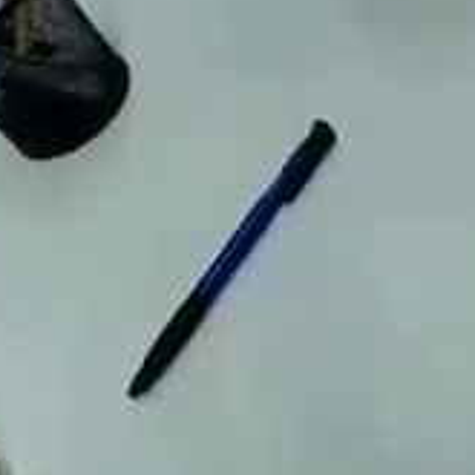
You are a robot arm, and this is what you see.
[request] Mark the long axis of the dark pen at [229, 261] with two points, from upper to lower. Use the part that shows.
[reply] [330, 125] and [128, 397]
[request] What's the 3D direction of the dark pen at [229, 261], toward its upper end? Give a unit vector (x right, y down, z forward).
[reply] (0.59, -0.79, 0.19)
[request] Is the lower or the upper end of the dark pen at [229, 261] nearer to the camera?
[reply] Lower.
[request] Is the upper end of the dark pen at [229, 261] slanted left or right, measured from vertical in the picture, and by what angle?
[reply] Right by 37 degrees.
